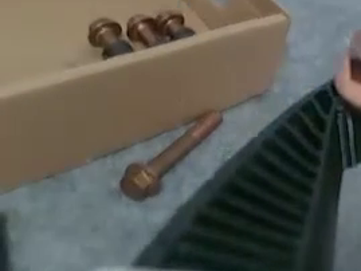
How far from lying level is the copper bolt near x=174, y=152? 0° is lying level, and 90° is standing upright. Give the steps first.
Ends: right x=220, y=113; left x=125, y=194
Axis, left to right (right, down, forward): (0.55, -0.47, 0.69)
Up: (0.09, -0.68, -0.72)
Result: 8 degrees.
